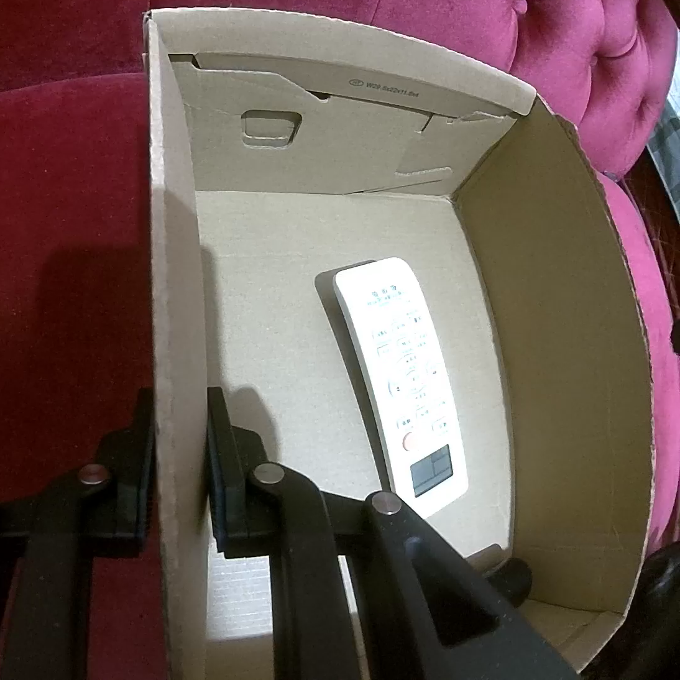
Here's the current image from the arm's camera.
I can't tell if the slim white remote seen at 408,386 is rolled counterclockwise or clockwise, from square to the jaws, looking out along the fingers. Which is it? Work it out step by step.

Ends: upper 366,259; lower 433,516
Axis, lower to upper (right, down, forward): (-0.32, -0.95, 0.03)
Fingers: (-0.40, -0.36, 0.84)
Result: counterclockwise

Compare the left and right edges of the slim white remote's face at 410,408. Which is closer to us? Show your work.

Normal (right, down, forward): (0.39, -0.15, -0.91)
Result: the left edge

